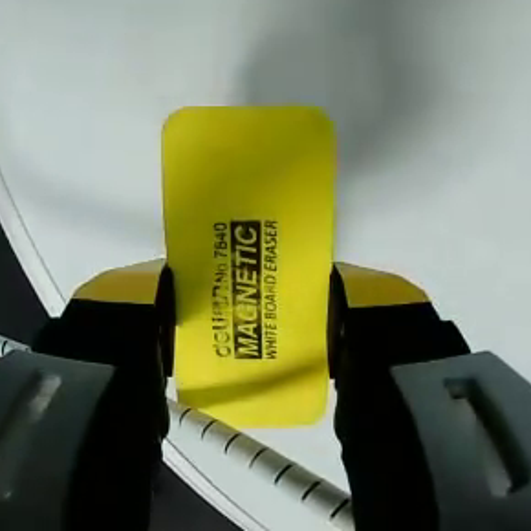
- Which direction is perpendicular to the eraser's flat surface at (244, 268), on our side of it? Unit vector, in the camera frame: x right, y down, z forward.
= (0.00, 0.27, -0.96)
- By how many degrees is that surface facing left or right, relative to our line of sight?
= left by 3°
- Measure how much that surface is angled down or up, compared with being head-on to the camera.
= down by 16°
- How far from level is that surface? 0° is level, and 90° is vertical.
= 5°
